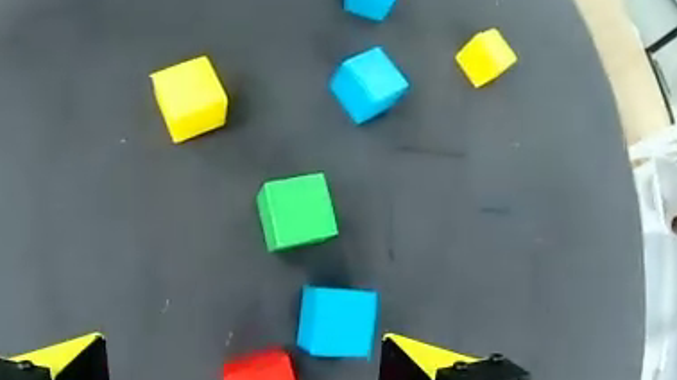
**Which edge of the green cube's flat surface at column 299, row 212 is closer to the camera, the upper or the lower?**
The lower edge

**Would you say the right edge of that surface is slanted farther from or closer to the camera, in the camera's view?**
Farther from the camera

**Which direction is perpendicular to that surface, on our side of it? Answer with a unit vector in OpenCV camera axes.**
x=0.28, y=-0.24, z=-0.93

